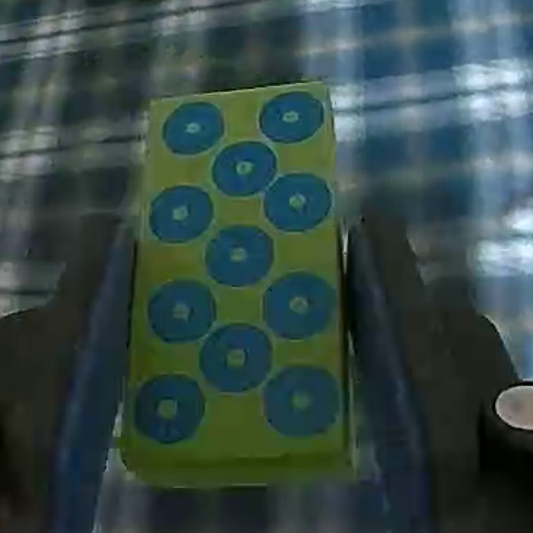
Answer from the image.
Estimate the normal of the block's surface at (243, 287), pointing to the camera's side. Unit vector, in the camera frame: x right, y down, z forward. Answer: (-0.15, -0.36, -0.92)
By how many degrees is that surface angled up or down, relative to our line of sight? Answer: 20 degrees up
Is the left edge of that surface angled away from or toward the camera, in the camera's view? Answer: away from the camera
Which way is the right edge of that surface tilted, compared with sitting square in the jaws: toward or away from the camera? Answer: toward the camera
